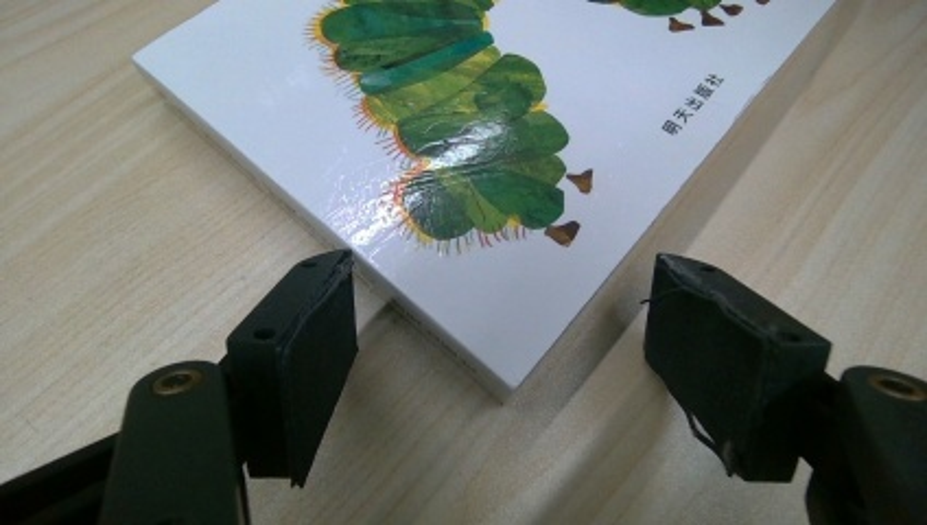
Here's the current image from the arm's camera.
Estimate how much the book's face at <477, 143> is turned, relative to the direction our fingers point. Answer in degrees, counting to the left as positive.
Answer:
-1
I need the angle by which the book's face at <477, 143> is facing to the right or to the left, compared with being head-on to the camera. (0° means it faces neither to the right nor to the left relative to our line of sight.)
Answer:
right by 2°
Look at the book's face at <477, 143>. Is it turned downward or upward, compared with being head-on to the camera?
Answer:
up
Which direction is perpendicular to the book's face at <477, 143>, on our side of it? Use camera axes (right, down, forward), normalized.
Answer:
[0.01, -0.41, -0.91]
